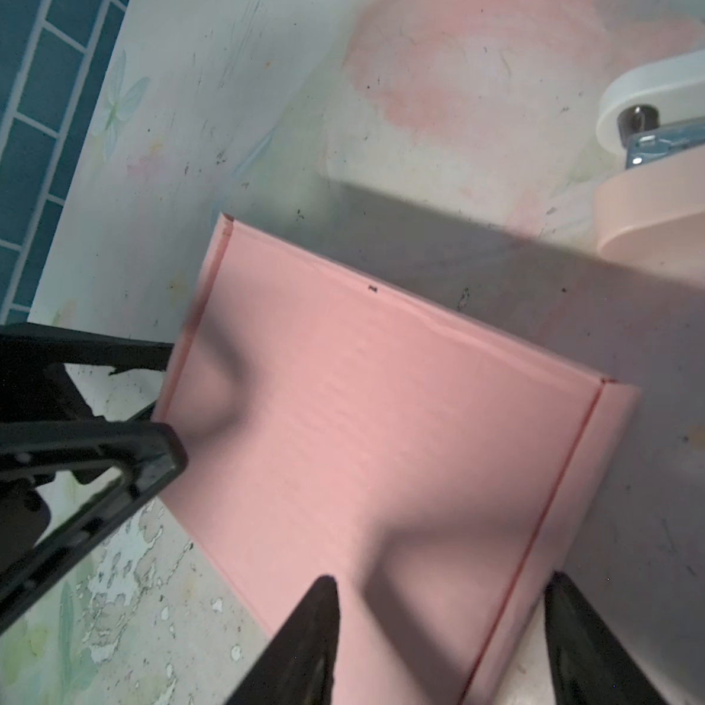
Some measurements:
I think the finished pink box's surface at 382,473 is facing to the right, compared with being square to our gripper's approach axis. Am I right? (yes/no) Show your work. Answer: Normal (right, down, forward): (-0.64, -0.17, -0.75)
Fingers: (0.17, -0.42, 0.89)
Result: No.
